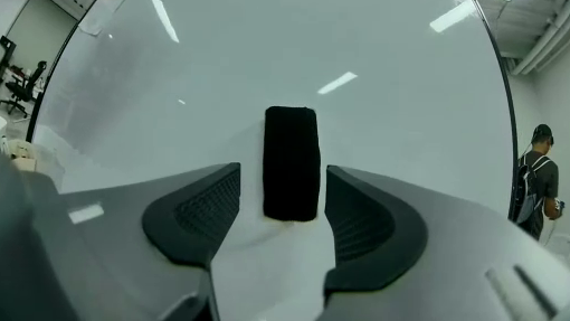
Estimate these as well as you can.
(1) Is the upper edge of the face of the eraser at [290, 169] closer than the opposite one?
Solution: yep
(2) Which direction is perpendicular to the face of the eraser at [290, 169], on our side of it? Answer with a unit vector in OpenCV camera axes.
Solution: (-0.02, 0.10, -1.00)
